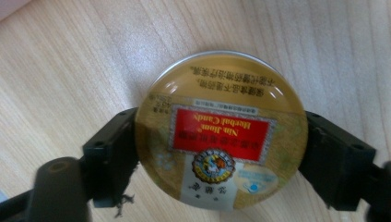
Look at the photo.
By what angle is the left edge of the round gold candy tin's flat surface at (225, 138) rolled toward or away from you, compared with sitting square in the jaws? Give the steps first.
Normal (right, down, forward): (-0.07, 0.30, -0.95)
Line between the fingertips: (1.00, 0.01, 0.01)
Result: 4 deg away from me
